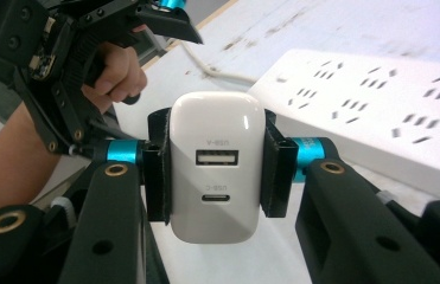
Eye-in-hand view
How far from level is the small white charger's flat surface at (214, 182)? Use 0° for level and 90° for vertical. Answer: 60°
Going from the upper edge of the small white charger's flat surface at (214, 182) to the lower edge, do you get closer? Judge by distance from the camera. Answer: no
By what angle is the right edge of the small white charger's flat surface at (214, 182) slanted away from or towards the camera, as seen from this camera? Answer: 2° away from the camera
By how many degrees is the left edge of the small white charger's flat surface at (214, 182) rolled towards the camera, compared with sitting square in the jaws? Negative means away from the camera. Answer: -4
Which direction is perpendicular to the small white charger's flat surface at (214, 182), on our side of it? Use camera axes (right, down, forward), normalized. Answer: (0.06, 0.21, -0.98)
